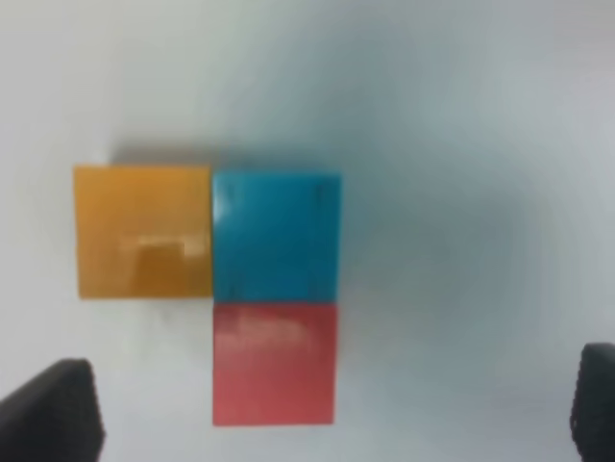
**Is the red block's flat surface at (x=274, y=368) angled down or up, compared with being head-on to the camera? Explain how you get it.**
Normal (right, down, forward): [0.07, 0.15, -0.99]
Result: down

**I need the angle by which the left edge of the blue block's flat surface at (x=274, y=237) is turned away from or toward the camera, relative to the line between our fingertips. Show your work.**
Normal (right, down, forward): [0.09, 0.10, -0.99]
Line between the fingertips: [1.00, 0.01, 0.03]
Result: 3 deg toward the camera

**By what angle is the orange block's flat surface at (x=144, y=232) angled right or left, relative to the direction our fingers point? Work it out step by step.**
Normal (right, down, forward): [0.10, 0.10, -0.99]
Fingers: [-0.03, -0.38, 0.92]
Result: 4 deg right

